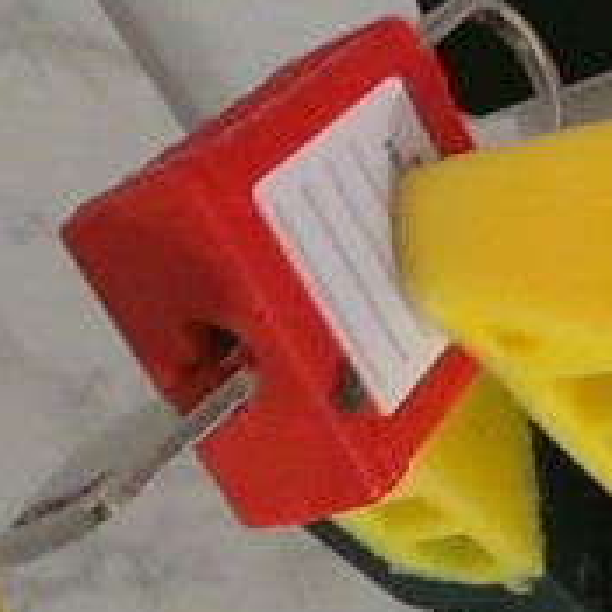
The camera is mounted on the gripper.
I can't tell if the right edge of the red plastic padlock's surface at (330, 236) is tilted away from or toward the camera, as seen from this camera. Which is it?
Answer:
Away
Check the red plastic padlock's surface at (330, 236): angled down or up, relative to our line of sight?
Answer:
Up
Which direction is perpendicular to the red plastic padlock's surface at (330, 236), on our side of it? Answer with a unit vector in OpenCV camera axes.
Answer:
[0.72, -0.23, -0.65]
